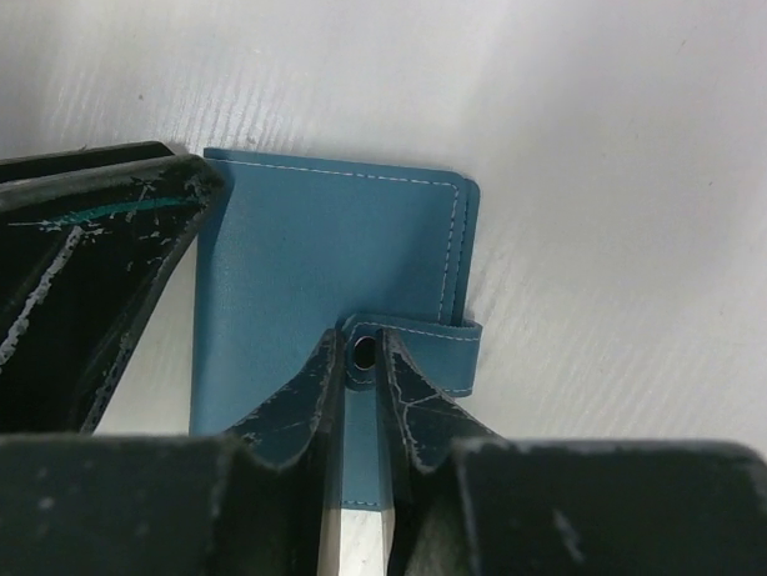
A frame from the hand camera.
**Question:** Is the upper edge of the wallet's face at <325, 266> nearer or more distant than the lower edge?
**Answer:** nearer

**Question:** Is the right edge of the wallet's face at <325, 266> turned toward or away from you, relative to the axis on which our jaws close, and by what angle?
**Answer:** away by 2 deg

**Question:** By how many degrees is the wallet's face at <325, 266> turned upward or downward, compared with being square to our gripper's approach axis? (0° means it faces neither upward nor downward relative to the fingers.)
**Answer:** up by 38 deg

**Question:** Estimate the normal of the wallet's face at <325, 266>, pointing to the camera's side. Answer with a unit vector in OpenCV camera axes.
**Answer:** x=0.06, y=0.24, z=-0.97

